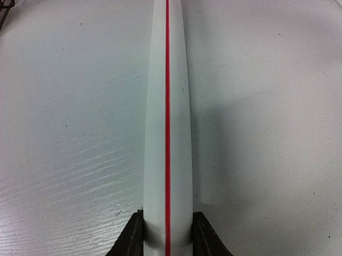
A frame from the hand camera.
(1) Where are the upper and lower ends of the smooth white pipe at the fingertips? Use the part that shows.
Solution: <168, 0> and <167, 255>
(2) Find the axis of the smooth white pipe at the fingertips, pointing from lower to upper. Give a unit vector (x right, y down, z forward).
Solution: [0.00, -0.94, 0.35]
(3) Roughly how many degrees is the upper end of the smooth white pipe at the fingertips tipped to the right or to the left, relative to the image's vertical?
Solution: 0 degrees
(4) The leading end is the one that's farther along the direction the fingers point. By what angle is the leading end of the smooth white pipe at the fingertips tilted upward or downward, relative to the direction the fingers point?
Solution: 43 degrees up
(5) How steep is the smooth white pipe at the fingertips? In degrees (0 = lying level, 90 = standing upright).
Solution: 1 degree
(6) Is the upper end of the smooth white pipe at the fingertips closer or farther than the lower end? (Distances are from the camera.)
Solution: Farther
